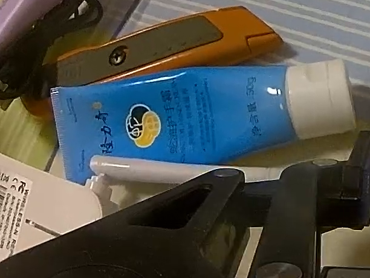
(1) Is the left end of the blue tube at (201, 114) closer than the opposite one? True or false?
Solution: false
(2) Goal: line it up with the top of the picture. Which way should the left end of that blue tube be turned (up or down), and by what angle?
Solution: turn it up by 5 degrees
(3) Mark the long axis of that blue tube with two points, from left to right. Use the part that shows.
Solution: (54, 125) and (351, 98)
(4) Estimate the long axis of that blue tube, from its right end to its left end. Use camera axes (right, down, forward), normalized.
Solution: (-0.85, 0.07, 0.53)
